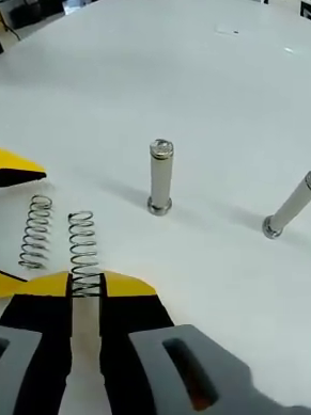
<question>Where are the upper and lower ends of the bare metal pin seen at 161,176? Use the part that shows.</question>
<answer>162,139 and 158,214</answer>
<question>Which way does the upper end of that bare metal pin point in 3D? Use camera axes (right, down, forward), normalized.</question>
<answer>[0.02, -0.47, -0.88]</answer>
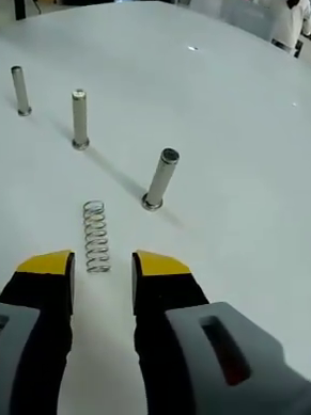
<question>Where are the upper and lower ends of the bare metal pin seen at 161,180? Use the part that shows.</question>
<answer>172,149 and 148,210</answer>
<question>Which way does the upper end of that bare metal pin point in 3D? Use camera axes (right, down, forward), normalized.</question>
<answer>[0.22, -0.49, -0.84]</answer>
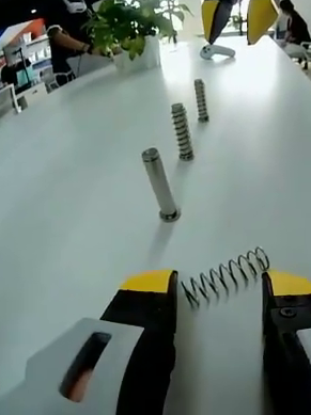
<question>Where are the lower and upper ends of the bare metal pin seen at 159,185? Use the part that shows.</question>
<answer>172,220 and 148,149</answer>
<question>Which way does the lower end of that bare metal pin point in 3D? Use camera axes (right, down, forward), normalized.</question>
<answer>[0.27, 0.67, 0.69]</answer>
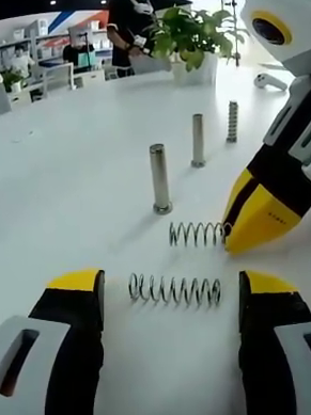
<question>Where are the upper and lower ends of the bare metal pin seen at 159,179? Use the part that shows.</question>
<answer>156,144 and 163,214</answer>
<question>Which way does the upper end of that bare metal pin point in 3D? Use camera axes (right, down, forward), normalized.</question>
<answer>[-0.09, -0.75, -0.65]</answer>
